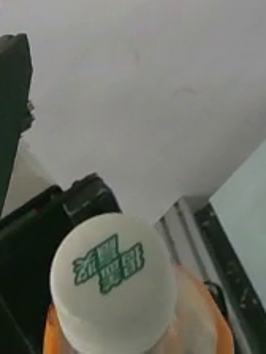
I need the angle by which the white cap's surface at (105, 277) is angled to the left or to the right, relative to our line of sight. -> to the left by 20 degrees
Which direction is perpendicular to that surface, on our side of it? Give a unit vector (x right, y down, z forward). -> [-0.31, -0.23, -0.92]
